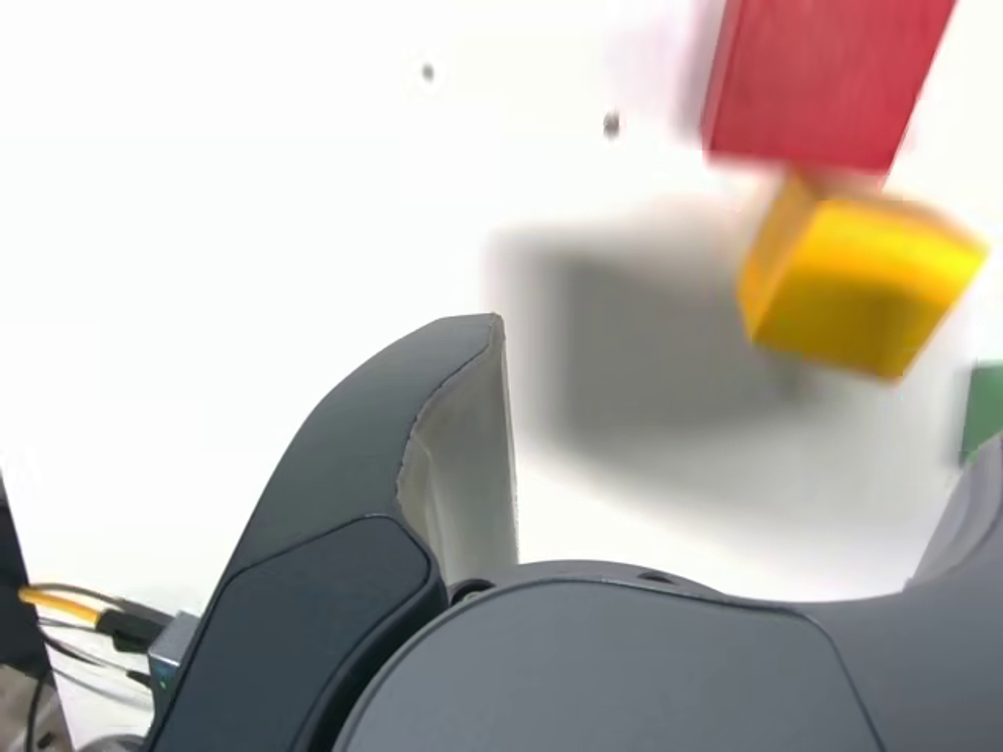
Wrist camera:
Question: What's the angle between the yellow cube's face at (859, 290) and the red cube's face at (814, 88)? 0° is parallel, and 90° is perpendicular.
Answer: 5 degrees

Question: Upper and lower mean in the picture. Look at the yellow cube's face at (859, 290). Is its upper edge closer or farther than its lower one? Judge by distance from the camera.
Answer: Closer

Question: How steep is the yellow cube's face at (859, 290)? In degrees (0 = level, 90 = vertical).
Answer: 9 degrees

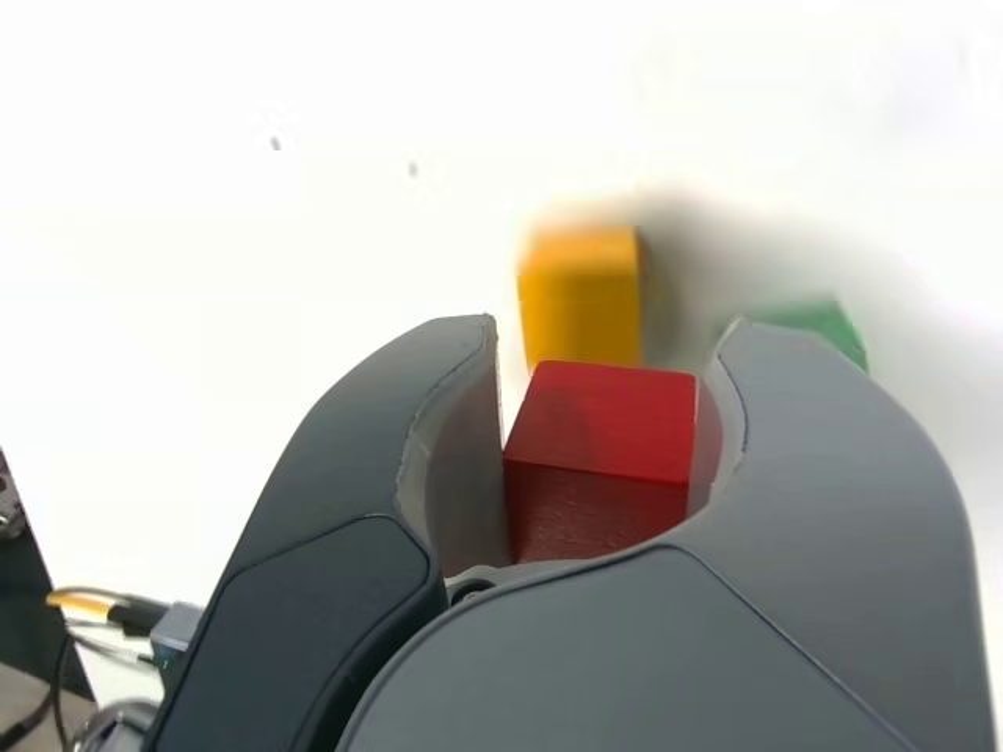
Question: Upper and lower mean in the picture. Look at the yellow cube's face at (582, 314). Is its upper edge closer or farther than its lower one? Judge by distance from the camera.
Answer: Closer

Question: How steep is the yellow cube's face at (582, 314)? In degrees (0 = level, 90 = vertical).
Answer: 1 degree

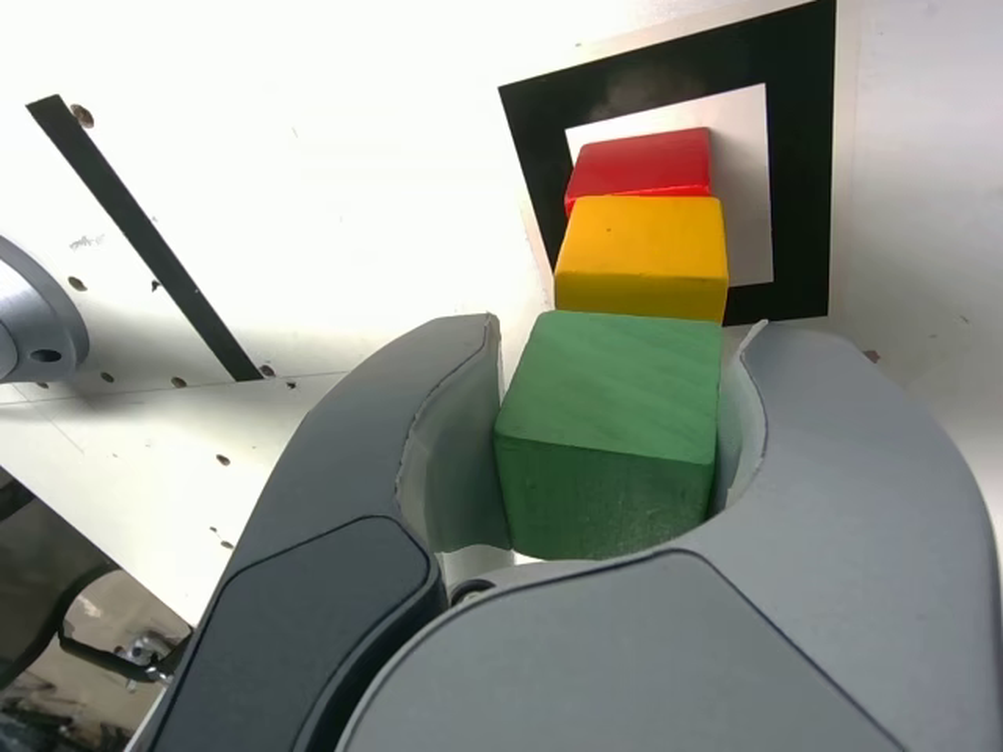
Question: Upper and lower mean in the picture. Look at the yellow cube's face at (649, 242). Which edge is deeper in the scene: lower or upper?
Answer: Upper

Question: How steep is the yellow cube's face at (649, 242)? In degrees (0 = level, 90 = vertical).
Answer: 86 degrees

